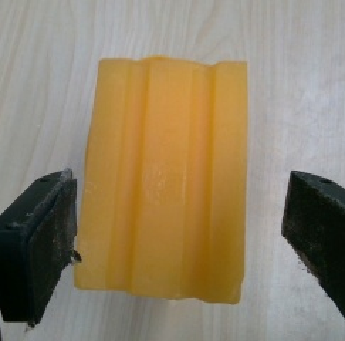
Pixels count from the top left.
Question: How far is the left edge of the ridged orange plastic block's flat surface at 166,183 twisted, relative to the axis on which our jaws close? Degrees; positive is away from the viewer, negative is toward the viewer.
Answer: 4

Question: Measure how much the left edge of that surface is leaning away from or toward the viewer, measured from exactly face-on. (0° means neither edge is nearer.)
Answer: away by 2°

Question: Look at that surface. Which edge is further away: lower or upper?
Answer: upper

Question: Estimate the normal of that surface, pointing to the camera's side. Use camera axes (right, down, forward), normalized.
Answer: [-0.01, -0.19, -0.98]

